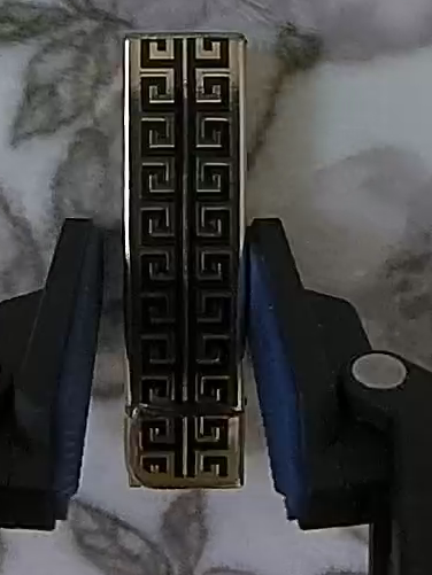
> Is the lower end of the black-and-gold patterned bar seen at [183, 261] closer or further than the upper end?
Further
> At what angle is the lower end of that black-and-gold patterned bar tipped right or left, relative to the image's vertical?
Left by 1°
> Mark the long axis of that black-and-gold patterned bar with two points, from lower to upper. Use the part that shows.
[176, 489] and [188, 32]
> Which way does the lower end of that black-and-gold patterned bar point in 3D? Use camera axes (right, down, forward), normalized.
(-0.03, 0.98, 0.19)
